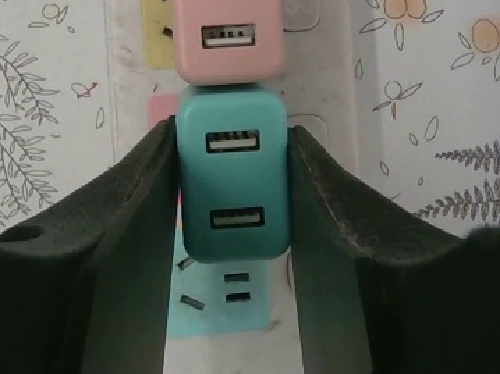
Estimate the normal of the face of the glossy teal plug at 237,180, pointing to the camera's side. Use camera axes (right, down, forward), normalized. x=0.09, y=0.23, z=-0.97
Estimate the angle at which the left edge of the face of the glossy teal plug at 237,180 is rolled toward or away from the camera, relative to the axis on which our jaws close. toward by 4 degrees
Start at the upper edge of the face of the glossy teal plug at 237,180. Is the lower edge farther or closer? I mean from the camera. farther
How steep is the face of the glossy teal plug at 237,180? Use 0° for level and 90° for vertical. 1 degree
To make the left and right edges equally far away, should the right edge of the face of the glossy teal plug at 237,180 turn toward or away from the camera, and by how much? turn it toward the camera by 4 degrees
